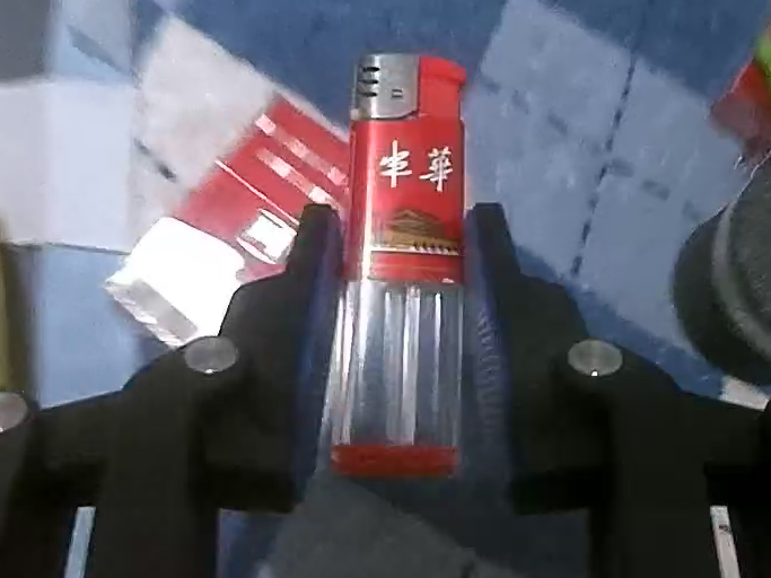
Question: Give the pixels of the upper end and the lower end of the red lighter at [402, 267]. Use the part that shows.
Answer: [415, 52] and [388, 479]

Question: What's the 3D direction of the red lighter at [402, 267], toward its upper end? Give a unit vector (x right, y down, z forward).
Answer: (0.07, -0.99, 0.13)

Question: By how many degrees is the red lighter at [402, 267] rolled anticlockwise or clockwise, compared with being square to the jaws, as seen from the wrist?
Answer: clockwise by 5 deg

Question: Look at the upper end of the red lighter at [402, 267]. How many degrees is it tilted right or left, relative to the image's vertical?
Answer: right by 4 deg

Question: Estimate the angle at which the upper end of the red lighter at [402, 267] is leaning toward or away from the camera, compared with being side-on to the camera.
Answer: away from the camera by 10 deg

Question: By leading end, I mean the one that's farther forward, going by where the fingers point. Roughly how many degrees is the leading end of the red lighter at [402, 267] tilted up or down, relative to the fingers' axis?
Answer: up by 47 deg

